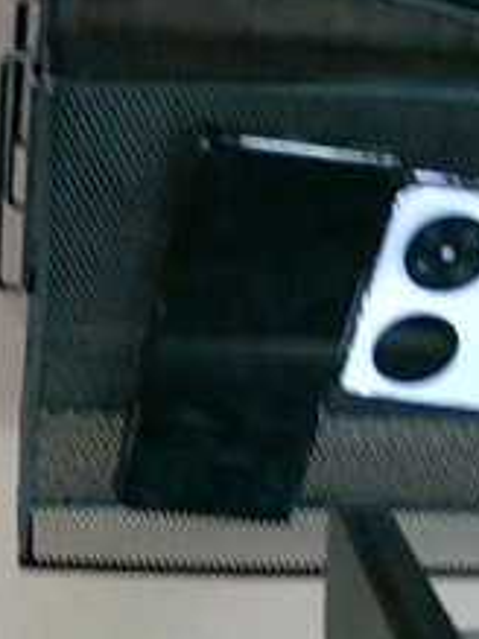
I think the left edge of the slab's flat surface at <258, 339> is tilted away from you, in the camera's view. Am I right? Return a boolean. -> False
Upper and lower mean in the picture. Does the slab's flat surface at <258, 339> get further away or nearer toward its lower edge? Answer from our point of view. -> Further away.
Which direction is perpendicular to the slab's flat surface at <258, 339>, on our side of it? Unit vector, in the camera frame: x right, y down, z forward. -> x=0.15, y=0.54, z=-0.83
